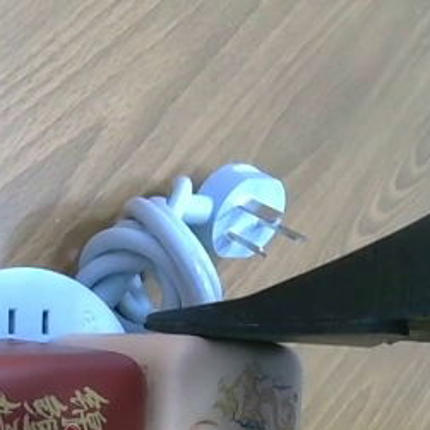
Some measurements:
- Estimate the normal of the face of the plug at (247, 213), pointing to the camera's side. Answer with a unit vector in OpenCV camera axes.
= x=0.62, y=0.33, z=-0.71
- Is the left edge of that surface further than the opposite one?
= nope
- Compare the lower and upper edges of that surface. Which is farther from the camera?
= lower
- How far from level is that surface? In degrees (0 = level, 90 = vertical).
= 25 degrees
